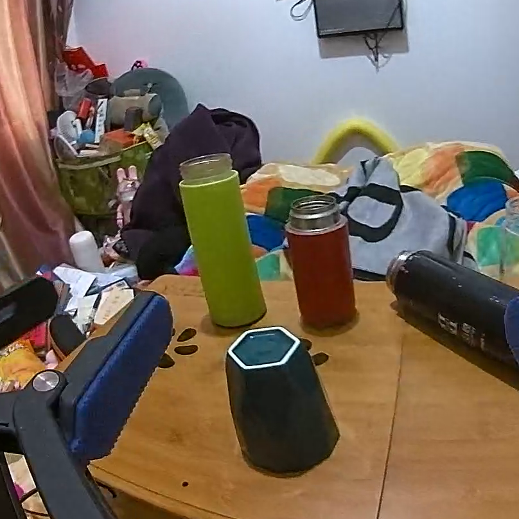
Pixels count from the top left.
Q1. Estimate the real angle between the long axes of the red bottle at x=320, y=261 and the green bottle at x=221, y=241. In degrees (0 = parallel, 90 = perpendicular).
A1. 2 degrees

